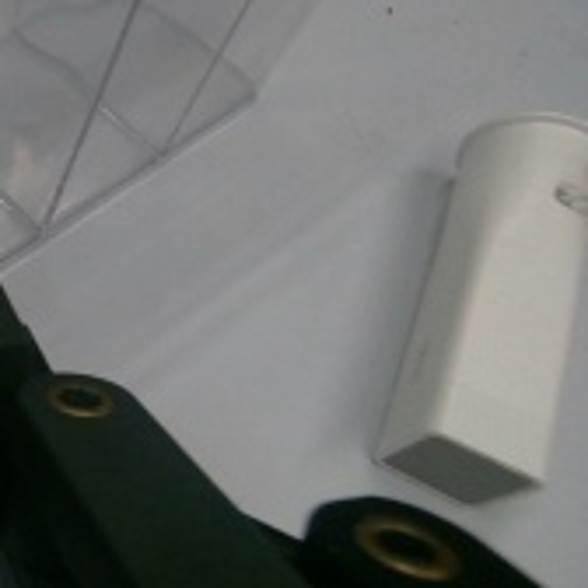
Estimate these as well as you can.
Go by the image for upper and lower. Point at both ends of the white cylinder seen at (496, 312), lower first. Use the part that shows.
(454, 498) and (540, 117)

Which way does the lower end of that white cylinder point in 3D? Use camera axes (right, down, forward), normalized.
[-0.25, 0.77, -0.59]

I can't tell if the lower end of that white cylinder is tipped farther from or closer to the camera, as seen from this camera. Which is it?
closer

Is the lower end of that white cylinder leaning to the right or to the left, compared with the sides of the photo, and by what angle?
13° left

